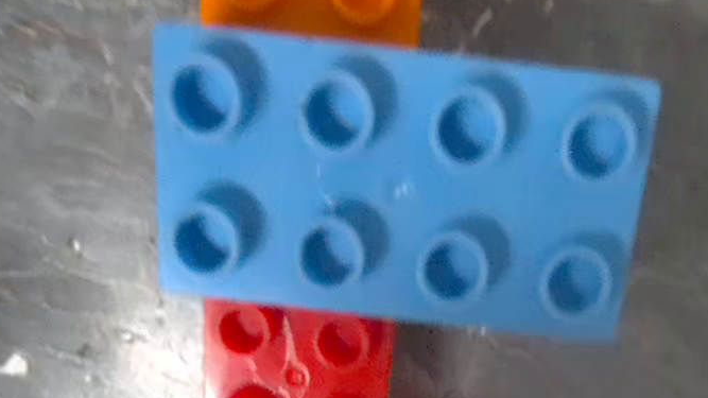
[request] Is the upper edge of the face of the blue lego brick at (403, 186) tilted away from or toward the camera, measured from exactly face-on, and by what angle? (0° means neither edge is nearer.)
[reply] 4 degrees toward the camera.
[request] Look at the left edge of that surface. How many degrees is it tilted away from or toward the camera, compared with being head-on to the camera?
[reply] 4 degrees away from the camera.
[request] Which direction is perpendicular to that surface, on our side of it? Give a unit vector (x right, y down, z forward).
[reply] x=-0.14, y=0.08, z=-0.99
